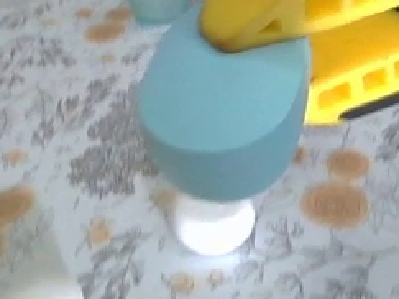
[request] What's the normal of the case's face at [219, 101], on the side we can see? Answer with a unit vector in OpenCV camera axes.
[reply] x=-0.16, y=-0.58, z=-0.80
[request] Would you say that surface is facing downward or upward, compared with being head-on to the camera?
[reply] up
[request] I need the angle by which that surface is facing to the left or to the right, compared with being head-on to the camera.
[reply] left by 11 deg
